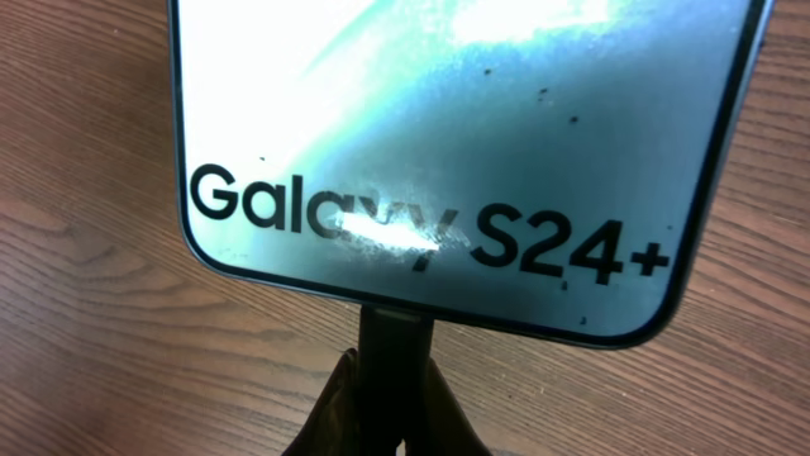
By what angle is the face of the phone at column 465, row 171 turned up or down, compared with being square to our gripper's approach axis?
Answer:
10° up.
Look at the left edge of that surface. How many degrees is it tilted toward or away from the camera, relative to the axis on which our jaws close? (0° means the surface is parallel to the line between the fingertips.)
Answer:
10° away from the camera.
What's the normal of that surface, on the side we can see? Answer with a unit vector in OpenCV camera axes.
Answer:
x=-0.18, y=0.24, z=-0.95
